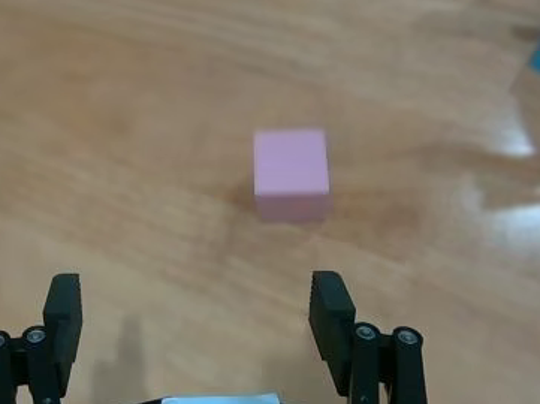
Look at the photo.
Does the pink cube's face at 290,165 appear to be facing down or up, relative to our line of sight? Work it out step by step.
Normal (right, down, forward): x=-0.04, y=-0.41, z=-0.91
Result: up

